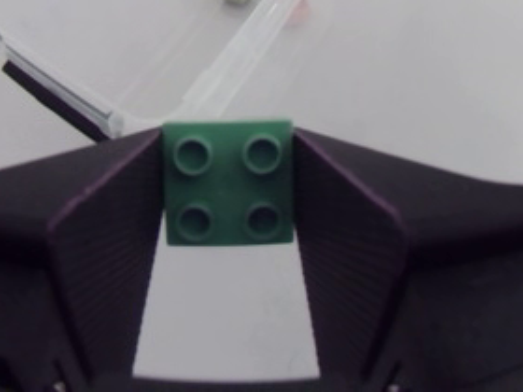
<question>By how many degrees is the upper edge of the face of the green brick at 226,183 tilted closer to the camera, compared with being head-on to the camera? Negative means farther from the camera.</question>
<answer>12</answer>
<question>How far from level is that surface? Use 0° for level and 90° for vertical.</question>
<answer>33°</answer>
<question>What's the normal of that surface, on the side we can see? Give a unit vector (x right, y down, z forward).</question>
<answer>[0.06, 0.24, -0.97]</answer>
